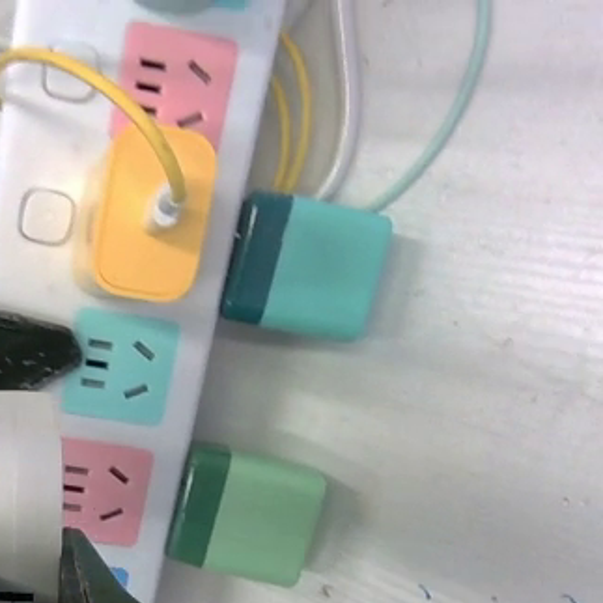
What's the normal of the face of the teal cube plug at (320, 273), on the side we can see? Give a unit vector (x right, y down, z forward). [0.29, 0.10, -0.95]
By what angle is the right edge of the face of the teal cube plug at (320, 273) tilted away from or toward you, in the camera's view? away by 18°
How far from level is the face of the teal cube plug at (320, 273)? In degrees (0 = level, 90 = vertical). 35°
